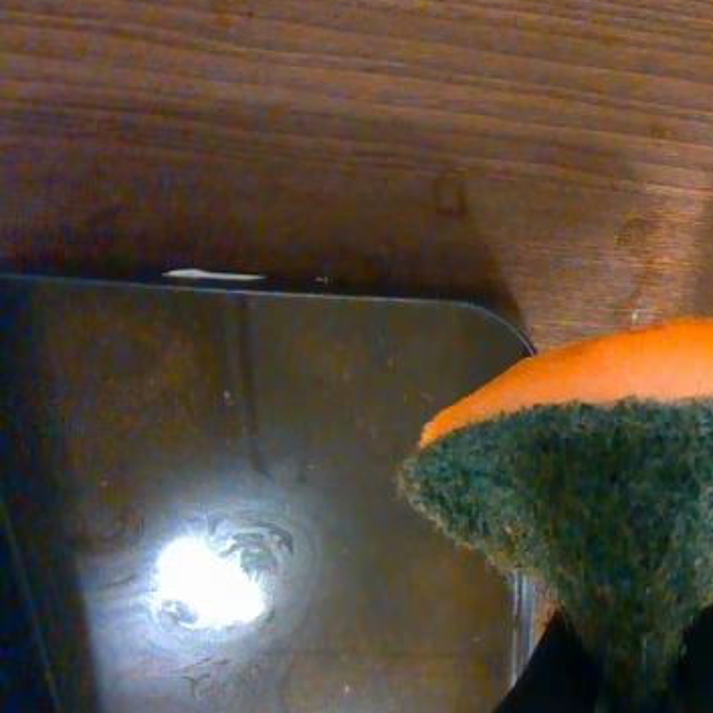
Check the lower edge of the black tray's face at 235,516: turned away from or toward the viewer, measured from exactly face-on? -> Away
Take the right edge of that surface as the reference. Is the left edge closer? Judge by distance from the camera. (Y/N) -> N
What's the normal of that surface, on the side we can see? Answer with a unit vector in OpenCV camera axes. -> [-0.30, 0.34, -0.89]
